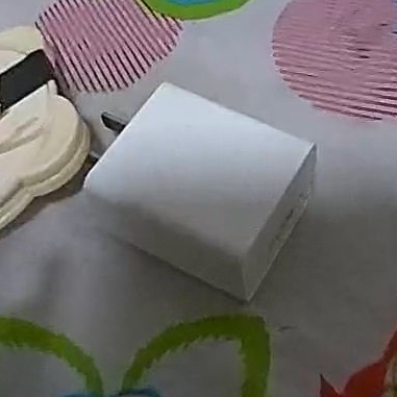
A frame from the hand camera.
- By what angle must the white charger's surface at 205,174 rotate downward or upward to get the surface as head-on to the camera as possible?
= turn it 32 degrees down
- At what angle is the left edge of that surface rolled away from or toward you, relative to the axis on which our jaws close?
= 5 degrees away
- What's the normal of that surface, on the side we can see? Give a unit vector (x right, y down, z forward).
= (-0.12, -0.49, -0.86)
